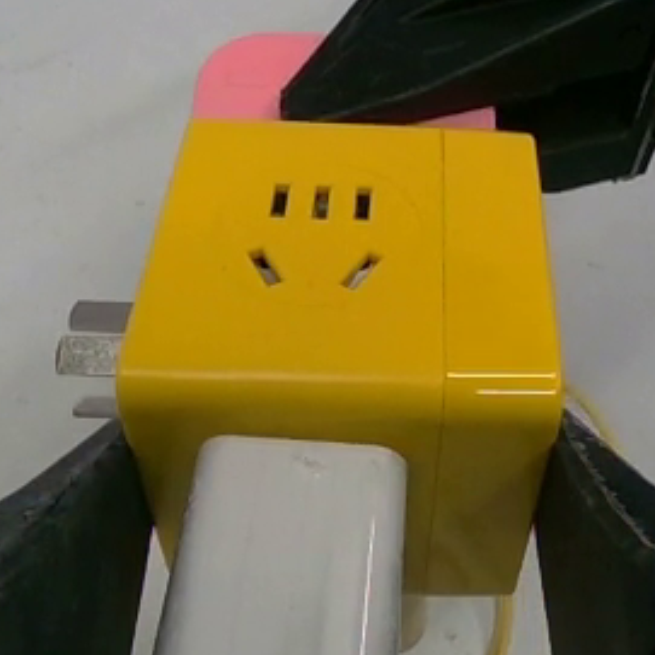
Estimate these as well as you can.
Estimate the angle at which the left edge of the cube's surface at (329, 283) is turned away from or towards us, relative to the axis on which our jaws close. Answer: 1 deg towards us
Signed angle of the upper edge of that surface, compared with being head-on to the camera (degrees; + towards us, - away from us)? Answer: -41
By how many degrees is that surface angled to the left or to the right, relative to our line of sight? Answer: 2 deg to the left
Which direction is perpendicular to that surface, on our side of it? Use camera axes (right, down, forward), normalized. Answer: (-0.03, -0.63, -0.78)
